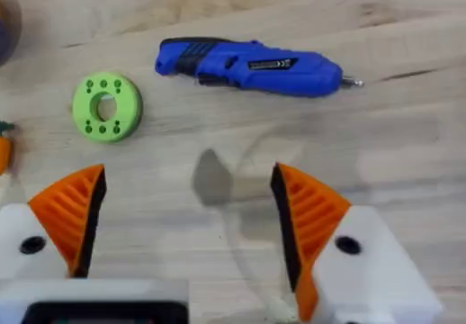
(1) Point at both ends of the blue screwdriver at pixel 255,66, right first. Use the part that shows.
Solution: 363,84 and 157,50
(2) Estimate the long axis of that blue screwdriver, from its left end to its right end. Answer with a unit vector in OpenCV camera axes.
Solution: (0.97, 0.24, -0.11)
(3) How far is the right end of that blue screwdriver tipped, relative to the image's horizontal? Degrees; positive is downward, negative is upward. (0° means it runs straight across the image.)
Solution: 9
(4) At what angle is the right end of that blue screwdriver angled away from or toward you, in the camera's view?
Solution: 7° toward me.
